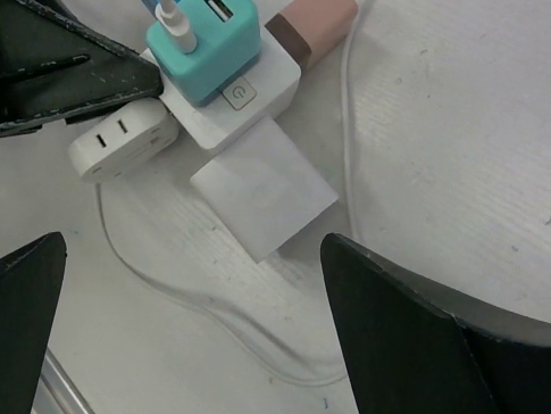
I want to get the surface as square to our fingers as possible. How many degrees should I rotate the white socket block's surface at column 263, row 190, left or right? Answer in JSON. {"turn": "right", "degrees": 10}
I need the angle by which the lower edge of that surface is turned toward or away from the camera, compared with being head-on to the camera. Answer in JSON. {"direction": "away", "degrees": 5}
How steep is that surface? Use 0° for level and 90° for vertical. 26 deg
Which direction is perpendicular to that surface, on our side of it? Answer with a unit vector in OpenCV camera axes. (0.05, 0.12, -0.99)
